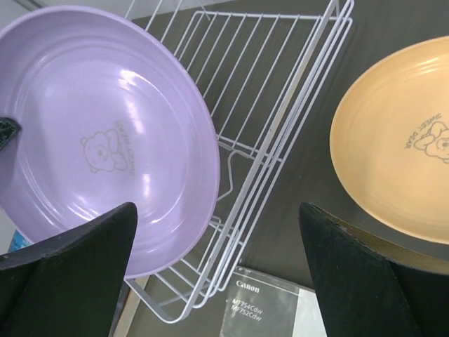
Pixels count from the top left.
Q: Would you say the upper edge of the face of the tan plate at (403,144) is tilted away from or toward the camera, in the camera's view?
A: Away.
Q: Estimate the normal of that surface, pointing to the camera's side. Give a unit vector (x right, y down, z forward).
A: (-0.46, -0.24, -0.85)
